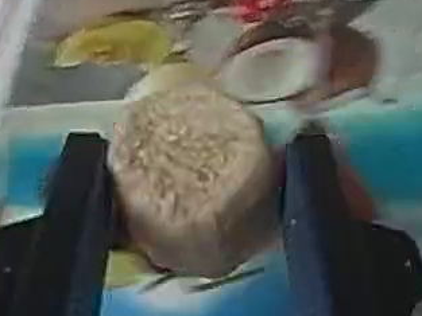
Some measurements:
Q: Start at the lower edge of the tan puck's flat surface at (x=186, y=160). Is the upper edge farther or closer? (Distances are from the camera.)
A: farther
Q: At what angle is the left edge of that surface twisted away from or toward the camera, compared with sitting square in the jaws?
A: 9° away
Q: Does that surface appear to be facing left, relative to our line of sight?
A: yep
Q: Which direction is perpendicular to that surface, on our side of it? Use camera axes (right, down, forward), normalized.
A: x=-0.13, y=-0.41, z=-0.90
